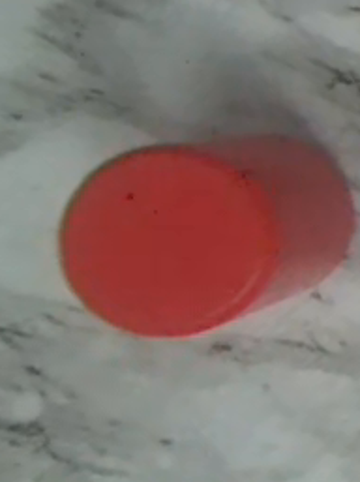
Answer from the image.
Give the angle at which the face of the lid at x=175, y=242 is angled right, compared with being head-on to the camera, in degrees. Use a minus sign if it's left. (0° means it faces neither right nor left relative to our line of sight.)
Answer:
-24
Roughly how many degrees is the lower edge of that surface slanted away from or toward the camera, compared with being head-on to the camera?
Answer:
8 deg away from the camera.
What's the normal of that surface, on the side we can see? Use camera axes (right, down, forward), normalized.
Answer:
x=-0.40, y=0.13, z=-0.91
